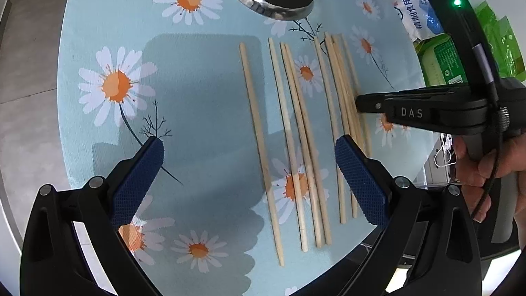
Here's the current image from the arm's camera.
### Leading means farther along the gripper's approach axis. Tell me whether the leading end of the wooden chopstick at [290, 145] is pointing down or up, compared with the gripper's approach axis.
up

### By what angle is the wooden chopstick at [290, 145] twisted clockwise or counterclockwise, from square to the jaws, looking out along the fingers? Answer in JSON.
{"direction": "counterclockwise", "degrees": 10}

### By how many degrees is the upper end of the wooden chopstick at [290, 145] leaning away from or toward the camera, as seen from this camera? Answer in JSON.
{"direction": "toward", "degrees": 1}

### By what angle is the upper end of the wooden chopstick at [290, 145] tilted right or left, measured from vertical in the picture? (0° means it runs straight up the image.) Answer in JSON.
{"direction": "left", "degrees": 9}

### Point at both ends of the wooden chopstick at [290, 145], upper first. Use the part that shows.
[270, 38] and [305, 251]

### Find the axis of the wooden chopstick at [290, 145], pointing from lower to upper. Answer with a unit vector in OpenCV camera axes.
(-0.15, -0.99, 0.00)

